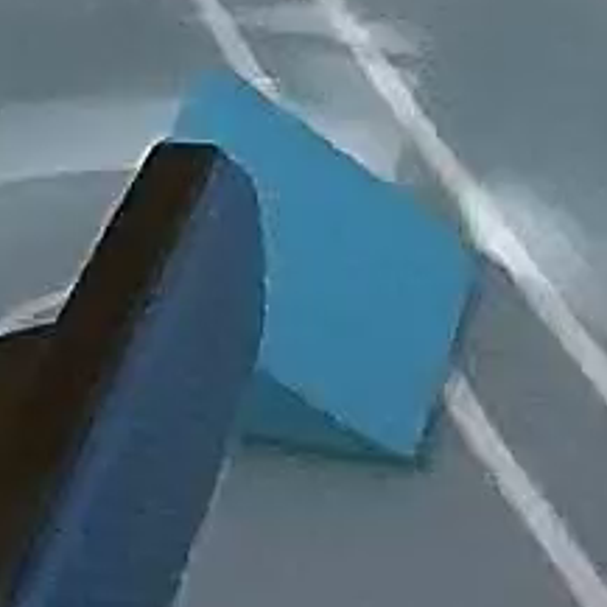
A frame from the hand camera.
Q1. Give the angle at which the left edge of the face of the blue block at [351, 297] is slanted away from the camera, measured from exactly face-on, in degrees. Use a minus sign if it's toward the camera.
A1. -28

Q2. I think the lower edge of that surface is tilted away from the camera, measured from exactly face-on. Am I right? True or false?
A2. false

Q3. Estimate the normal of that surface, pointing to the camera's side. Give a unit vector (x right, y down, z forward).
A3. x=0.44, y=-0.23, z=-0.87

